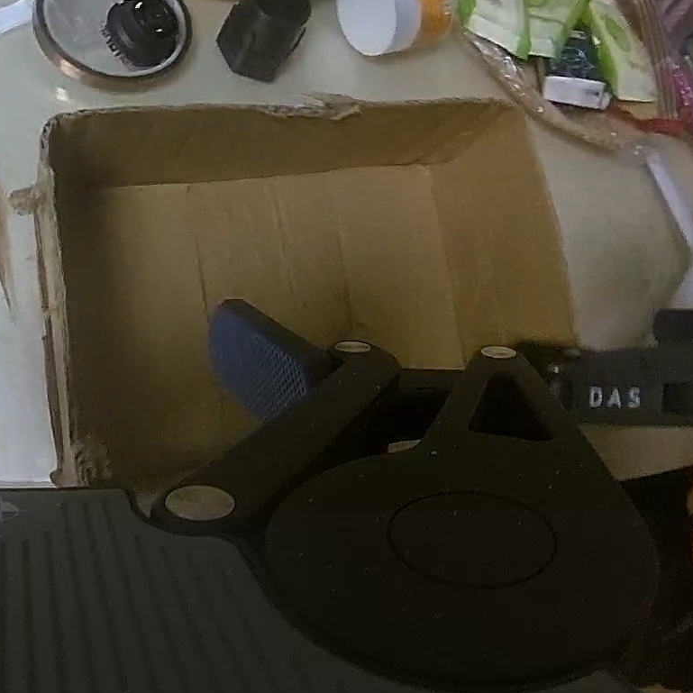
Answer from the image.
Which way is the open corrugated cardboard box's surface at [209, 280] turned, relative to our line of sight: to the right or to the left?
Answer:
right
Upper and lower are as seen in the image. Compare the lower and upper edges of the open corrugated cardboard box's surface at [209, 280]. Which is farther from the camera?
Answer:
upper
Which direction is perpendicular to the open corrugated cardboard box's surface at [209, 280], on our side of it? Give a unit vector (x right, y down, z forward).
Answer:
[0.52, -0.21, -0.83]
